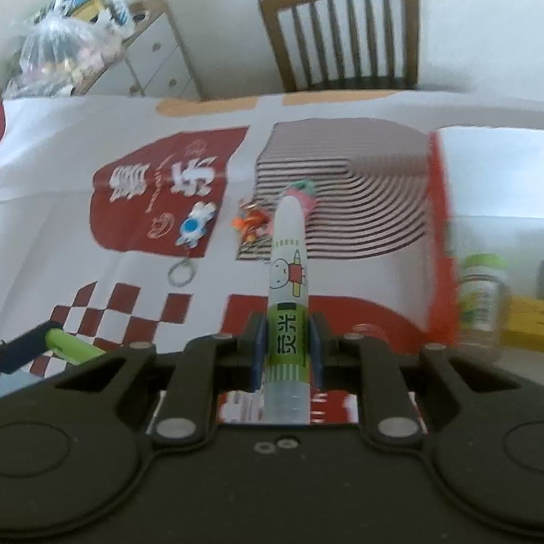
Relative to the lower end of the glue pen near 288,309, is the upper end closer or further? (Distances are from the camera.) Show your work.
Ends: upper 287,195; lower 289,423
Axis, lower to upper (right, down, forward): x=0.02, y=-0.82, z=0.57
Result: Further.
